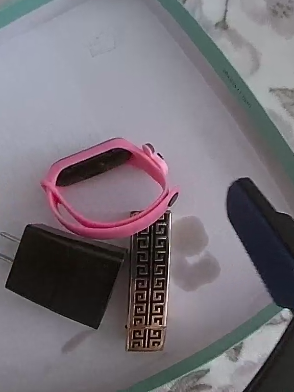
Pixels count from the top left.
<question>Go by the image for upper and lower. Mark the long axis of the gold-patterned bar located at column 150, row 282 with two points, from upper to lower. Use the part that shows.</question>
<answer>column 153, row 210 and column 144, row 352</answer>
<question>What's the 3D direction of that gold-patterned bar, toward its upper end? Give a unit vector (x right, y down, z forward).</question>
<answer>[0.01, -1.00, 0.05]</answer>
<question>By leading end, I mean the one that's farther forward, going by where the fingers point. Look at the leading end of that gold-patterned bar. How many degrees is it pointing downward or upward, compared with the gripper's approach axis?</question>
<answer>53° upward</answer>
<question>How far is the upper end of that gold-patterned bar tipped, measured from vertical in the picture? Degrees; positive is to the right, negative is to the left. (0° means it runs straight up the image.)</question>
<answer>4</answer>
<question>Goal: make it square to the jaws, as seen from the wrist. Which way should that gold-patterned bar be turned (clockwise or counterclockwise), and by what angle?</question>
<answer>Turn it 3° counterclockwise</answer>
